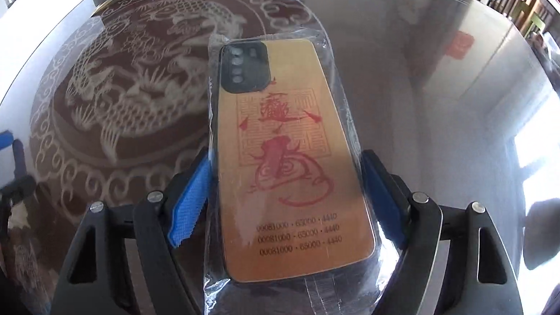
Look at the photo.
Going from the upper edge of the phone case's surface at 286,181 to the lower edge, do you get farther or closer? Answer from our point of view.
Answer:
Closer
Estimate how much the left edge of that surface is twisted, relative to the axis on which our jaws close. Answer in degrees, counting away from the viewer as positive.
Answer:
-1
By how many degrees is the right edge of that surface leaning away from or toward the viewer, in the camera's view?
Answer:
2° away
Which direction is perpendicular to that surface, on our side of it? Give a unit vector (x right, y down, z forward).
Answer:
x=0.00, y=-0.41, z=-0.91
